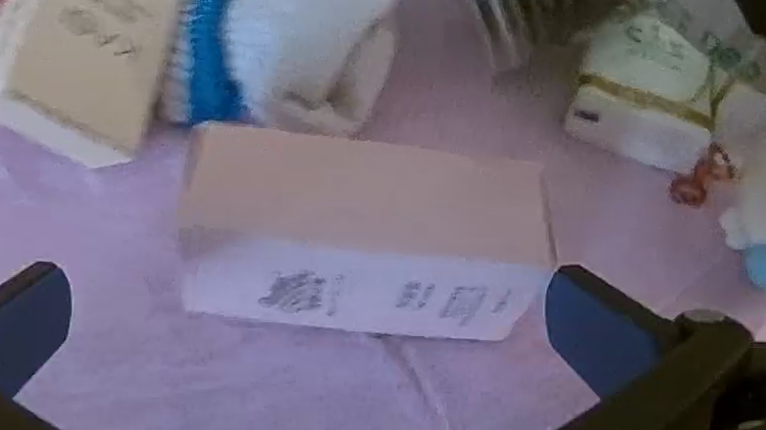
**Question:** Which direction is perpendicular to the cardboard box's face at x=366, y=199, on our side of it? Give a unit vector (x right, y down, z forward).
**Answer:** x=0.19, y=-0.51, z=-0.84

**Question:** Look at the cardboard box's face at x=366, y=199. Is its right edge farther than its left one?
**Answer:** yes

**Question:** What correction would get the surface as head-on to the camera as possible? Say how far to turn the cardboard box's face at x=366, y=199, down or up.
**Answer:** turn it down by 33 deg

